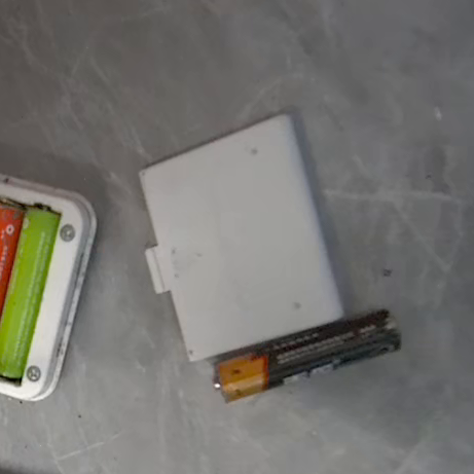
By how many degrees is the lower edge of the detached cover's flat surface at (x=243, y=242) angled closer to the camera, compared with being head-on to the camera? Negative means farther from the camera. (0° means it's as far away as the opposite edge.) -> 4
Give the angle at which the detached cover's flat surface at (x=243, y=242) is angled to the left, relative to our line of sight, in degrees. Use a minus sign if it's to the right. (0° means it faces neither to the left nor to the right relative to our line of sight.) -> -1
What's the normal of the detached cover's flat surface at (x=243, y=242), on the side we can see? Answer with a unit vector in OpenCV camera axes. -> (0.00, -0.08, -1.00)
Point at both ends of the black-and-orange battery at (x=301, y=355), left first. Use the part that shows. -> (x=214, y=382) and (x=396, y=325)
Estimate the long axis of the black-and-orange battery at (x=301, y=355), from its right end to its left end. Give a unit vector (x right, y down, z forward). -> (-0.94, 0.31, -0.11)
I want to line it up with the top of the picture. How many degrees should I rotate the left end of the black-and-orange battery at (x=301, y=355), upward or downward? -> Turn it upward by 17 deg.
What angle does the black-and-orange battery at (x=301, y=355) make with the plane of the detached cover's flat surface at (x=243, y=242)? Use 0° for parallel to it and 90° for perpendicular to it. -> 4 deg.
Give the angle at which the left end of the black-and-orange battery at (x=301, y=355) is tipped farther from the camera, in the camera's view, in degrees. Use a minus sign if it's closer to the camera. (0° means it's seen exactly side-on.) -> -8
